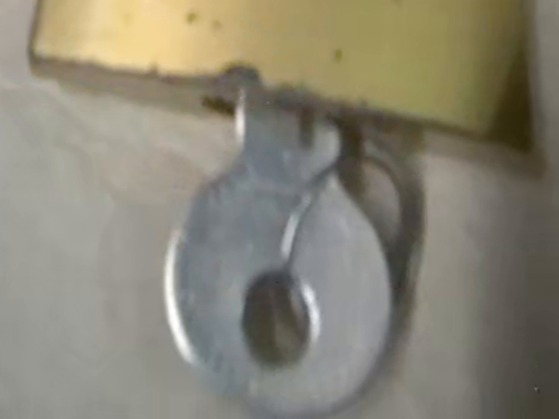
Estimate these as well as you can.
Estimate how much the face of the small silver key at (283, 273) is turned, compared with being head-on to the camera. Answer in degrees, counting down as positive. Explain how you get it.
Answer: Normal (right, down, forward): x=0.12, y=0.13, z=-0.98
Result: 10
